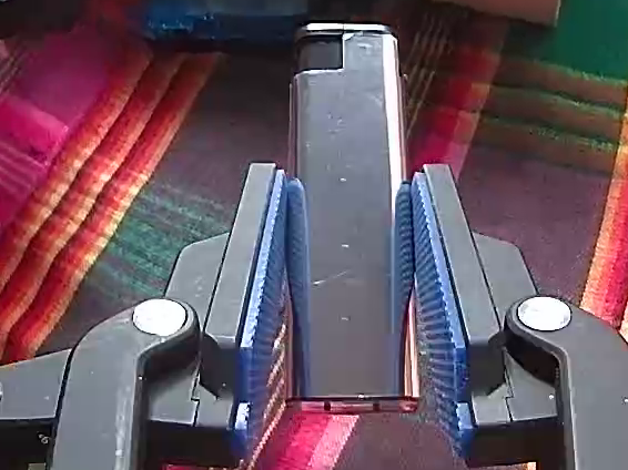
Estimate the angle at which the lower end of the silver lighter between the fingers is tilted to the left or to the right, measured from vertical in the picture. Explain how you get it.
Ends: lower (351, 409); upper (346, 23)
Result: Right by 1°.

